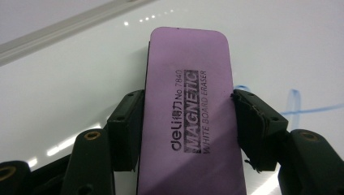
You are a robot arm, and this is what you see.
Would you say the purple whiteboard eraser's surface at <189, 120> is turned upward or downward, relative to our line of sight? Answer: up
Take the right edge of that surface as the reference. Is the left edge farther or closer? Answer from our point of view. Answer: closer
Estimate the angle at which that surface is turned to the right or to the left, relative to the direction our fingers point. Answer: 6 deg right
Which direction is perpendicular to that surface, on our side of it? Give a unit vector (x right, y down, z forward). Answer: [0.08, -0.36, -0.93]
